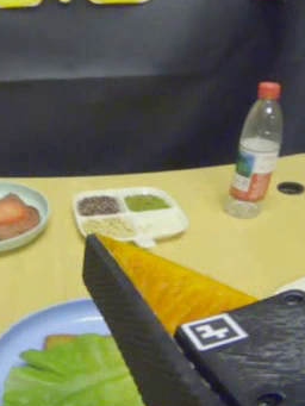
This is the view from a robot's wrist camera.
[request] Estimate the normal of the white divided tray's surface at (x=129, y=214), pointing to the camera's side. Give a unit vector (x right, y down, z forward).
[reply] [0.09, -0.86, -0.50]
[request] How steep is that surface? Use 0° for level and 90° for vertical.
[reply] 2 degrees
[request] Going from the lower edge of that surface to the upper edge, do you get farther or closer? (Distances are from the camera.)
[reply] Farther
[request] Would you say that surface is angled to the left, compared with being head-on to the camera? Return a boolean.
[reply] False
